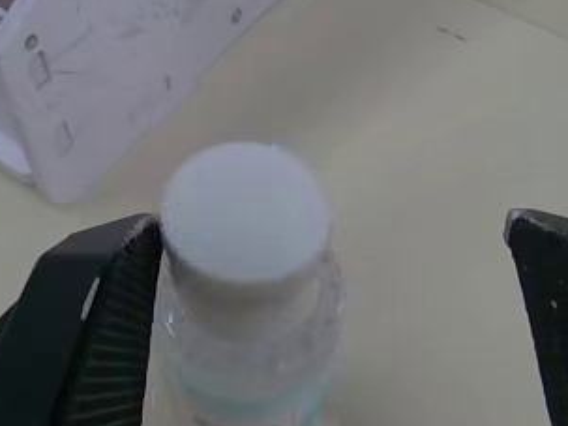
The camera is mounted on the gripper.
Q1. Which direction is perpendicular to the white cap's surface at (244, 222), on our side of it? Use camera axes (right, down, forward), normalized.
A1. [0.22, -0.48, -0.85]

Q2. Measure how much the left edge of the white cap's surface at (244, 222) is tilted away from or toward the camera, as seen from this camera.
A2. 11 degrees toward the camera

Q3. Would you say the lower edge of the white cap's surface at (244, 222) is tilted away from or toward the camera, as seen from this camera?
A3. toward the camera

